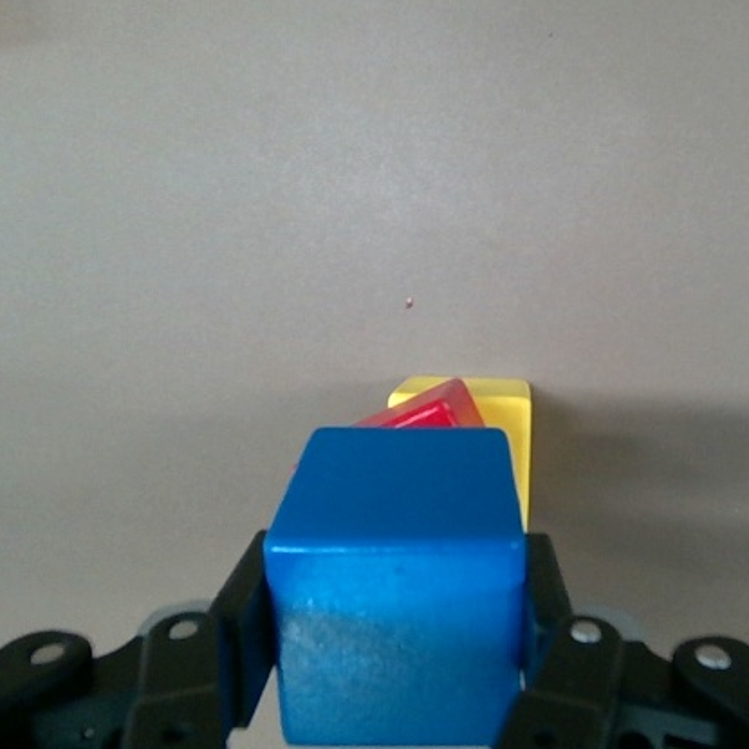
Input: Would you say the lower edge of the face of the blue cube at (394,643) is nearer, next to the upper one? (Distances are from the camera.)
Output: no
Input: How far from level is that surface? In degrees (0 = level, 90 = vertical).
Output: 12 deg
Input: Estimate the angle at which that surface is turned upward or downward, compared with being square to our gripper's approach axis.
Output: downward by 5 deg
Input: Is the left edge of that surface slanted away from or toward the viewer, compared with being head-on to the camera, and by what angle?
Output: away from the viewer by 2 deg
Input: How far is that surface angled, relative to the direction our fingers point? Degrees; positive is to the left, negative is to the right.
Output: -2
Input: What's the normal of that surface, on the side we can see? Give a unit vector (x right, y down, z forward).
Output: [-0.07, 0.28, -0.96]
